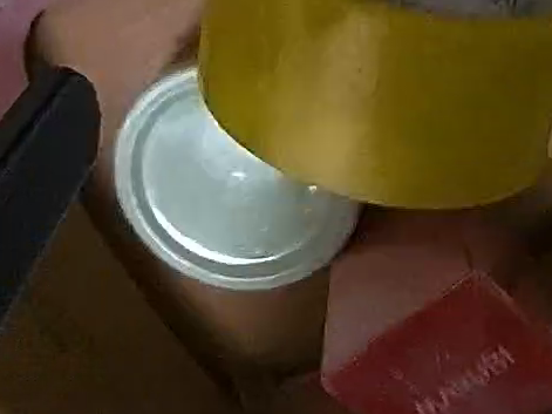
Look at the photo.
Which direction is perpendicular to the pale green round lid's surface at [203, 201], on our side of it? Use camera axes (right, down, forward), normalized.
(-0.08, 0.34, -0.94)

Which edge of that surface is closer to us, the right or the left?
the right edge

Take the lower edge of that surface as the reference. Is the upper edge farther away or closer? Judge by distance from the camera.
closer

